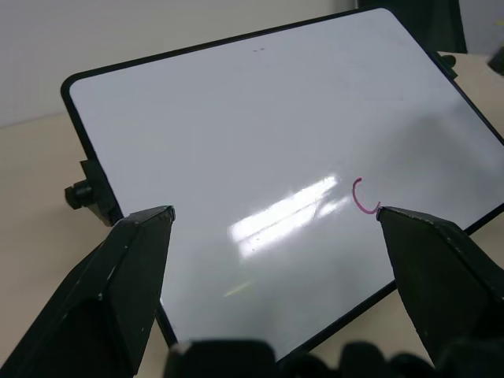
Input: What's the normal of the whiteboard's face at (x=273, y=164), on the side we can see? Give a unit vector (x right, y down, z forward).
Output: x=0.19, y=-0.40, z=-0.90
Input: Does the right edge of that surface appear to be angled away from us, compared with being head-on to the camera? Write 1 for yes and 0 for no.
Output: 1
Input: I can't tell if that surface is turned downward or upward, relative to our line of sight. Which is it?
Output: Up.
